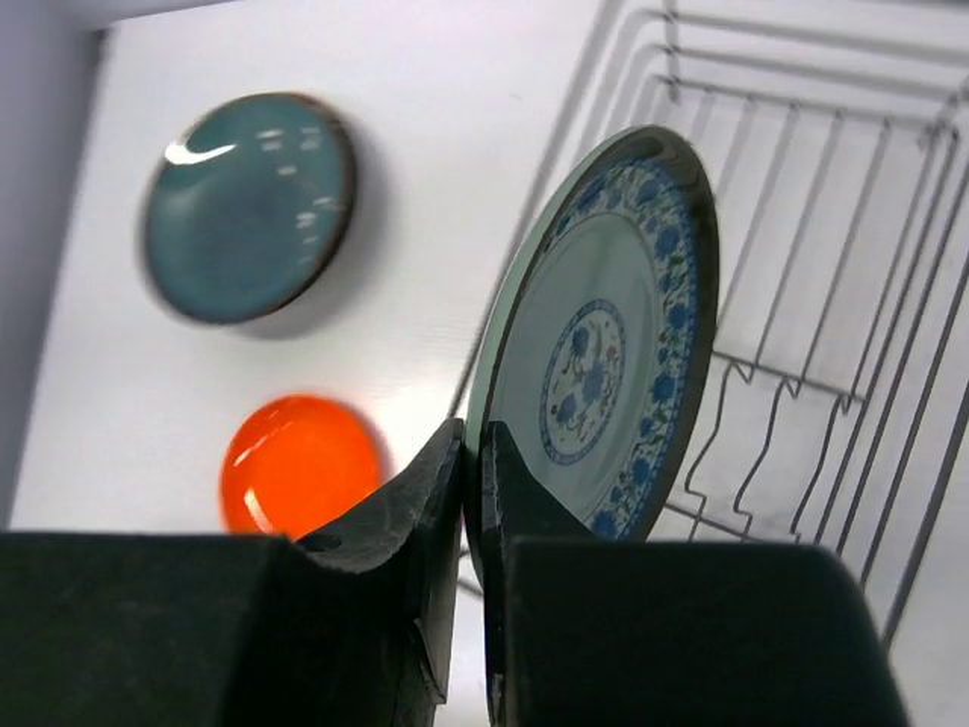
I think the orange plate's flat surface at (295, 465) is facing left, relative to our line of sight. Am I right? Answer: yes
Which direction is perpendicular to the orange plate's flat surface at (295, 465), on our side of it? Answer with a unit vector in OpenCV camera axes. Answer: x=-0.32, y=-0.15, z=-0.94
